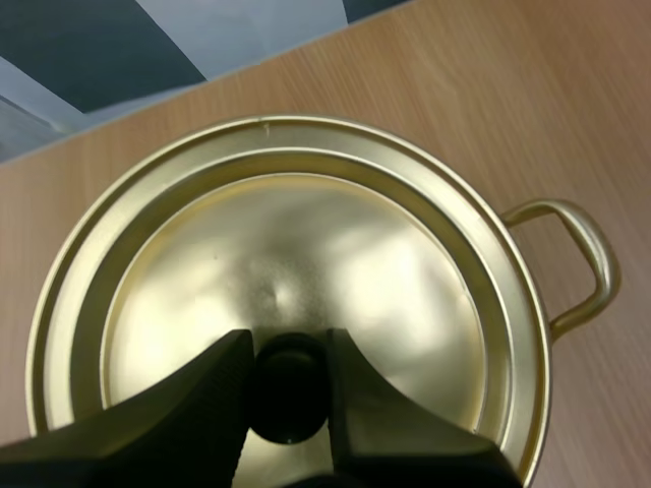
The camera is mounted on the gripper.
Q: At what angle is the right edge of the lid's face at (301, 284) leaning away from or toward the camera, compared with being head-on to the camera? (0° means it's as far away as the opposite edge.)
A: toward the camera by 7°
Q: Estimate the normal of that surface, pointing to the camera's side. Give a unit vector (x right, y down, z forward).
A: [-0.07, -0.09, -0.99]
